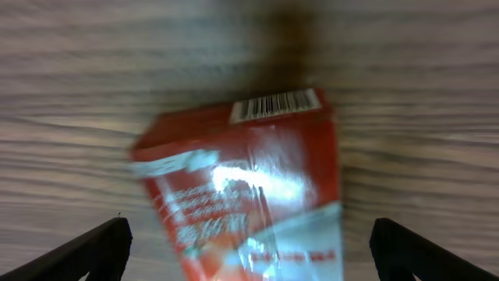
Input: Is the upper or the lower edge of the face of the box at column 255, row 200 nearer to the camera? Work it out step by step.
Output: Normal (right, down, forward): [-0.08, 0.42, -0.90]
Result: Upper
